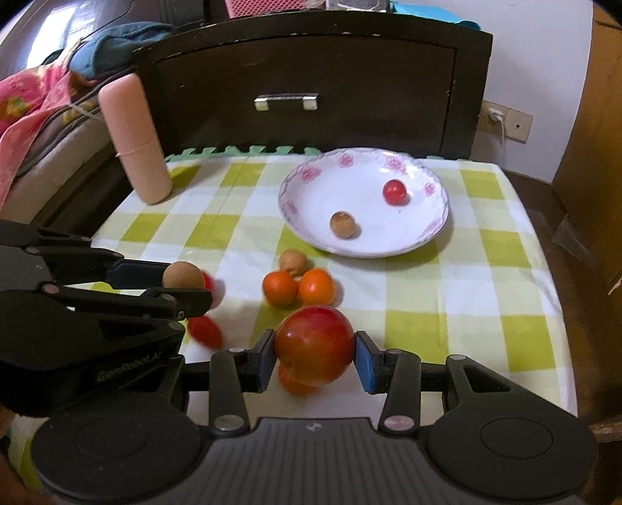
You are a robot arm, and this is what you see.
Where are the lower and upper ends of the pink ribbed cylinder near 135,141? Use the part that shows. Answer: 158,203 and 118,78
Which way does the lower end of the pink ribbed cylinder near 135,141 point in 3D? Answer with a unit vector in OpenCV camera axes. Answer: x=0.01, y=0.69, z=0.72
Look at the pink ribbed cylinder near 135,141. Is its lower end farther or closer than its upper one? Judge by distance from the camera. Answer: farther
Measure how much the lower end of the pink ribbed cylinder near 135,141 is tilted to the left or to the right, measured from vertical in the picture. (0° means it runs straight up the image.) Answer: 18° right
